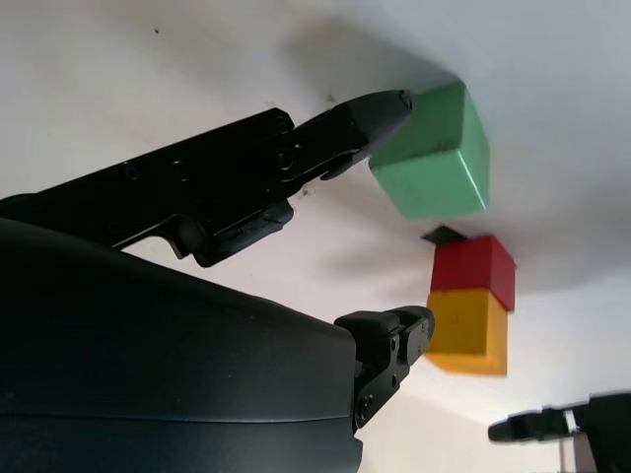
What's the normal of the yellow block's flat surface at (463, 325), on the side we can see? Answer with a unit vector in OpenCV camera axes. x=-0.65, y=-0.51, z=-0.56
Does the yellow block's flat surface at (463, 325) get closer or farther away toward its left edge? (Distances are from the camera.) farther away
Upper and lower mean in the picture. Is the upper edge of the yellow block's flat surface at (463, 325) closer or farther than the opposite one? farther
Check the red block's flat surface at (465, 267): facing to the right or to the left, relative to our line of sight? to the left
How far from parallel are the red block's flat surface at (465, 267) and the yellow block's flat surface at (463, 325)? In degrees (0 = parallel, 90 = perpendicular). 6 degrees
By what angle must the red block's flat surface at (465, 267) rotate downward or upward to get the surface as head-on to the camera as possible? turn it 35 degrees downward
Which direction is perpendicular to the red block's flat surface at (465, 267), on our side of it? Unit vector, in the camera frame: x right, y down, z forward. x=-0.66, y=-0.57, z=-0.49
